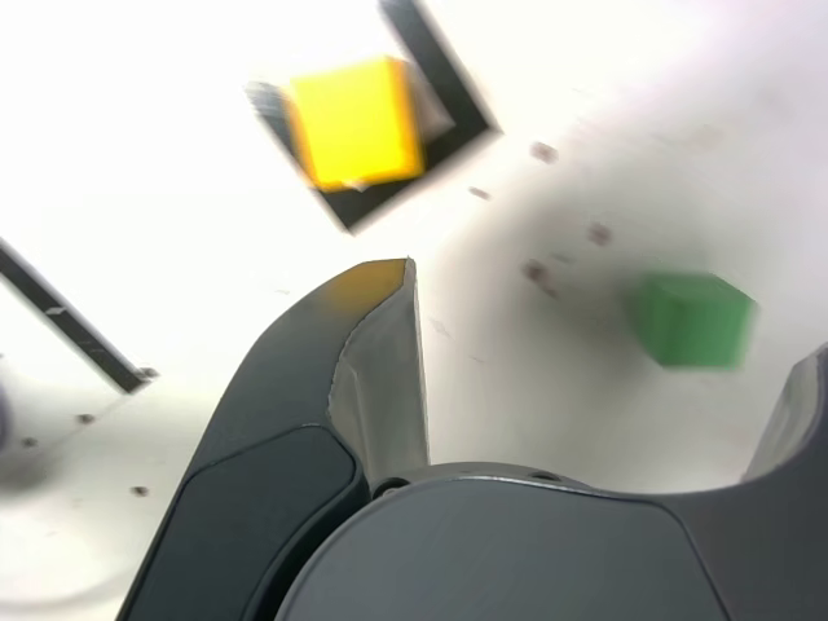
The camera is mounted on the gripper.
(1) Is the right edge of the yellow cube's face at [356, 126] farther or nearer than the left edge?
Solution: Nearer
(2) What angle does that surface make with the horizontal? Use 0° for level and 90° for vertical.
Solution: 4°
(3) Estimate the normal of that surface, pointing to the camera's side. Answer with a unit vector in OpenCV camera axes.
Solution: [-0.10, 0.43, -0.90]
